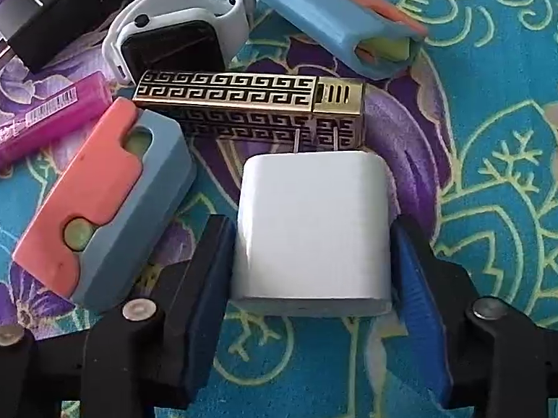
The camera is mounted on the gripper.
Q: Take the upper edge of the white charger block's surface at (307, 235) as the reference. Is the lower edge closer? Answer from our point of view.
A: Yes.
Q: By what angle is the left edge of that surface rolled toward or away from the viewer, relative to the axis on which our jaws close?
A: 7 degrees away from the viewer.
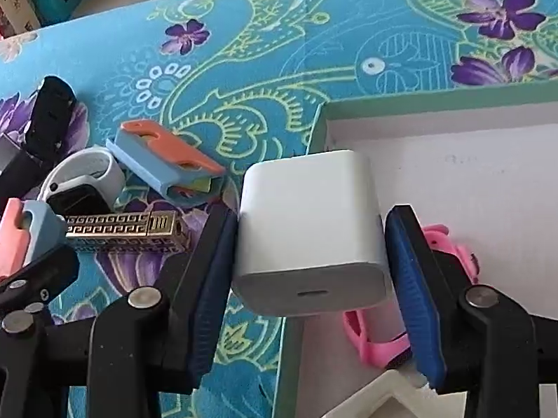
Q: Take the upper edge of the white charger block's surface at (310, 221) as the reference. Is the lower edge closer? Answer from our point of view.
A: Yes.
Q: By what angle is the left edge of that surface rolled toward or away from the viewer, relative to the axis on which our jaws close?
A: 12 degrees away from the viewer.
